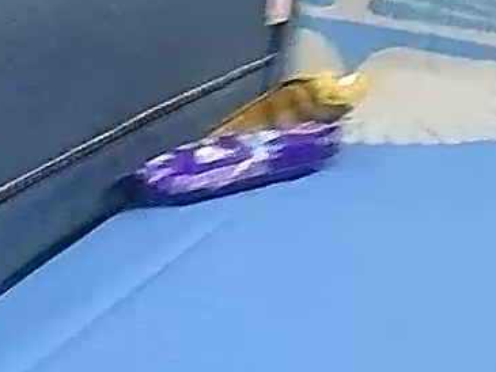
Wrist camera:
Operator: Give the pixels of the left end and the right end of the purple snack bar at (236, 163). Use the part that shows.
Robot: (130, 188) and (342, 142)
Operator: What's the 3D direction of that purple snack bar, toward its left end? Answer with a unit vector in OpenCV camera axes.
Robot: [-0.91, 0.21, -0.37]
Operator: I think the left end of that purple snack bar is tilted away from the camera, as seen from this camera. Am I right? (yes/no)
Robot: No.
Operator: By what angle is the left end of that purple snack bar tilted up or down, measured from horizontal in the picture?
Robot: 12 deg down.
